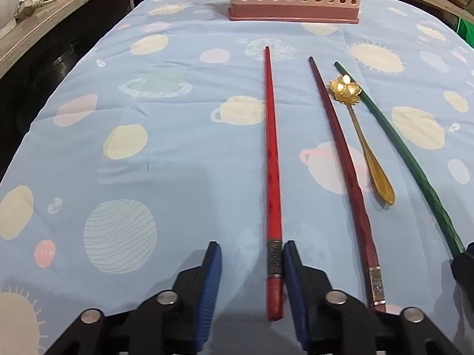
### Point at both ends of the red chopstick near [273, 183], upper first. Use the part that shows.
[267, 46] and [275, 320]

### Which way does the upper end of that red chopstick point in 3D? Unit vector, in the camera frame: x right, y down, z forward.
x=0.05, y=-0.82, z=0.57

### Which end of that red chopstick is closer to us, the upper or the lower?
Lower

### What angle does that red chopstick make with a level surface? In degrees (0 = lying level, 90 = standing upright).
1°

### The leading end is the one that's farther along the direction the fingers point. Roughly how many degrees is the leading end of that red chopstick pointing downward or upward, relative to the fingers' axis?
40° up

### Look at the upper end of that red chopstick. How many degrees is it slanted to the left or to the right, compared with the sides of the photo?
2° left

